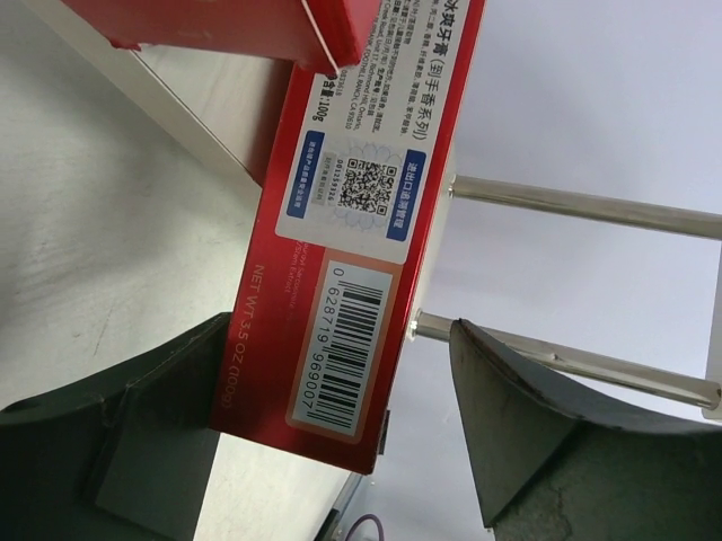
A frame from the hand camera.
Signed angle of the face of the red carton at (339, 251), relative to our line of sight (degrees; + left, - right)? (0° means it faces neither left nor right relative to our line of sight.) 10
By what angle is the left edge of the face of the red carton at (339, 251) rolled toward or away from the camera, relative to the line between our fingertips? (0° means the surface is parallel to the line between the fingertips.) 7 deg away
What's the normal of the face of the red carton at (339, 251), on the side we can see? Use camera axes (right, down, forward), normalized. (-0.13, -0.05, -0.99)
